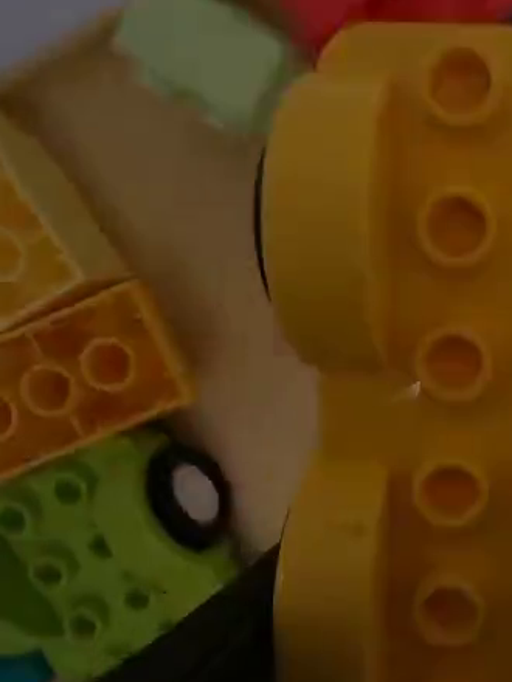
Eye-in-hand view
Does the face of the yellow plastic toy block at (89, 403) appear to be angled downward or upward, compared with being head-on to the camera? Down
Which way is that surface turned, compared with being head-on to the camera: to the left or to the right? Left
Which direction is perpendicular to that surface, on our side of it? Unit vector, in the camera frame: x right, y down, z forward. (-0.34, 0.08, -0.94)
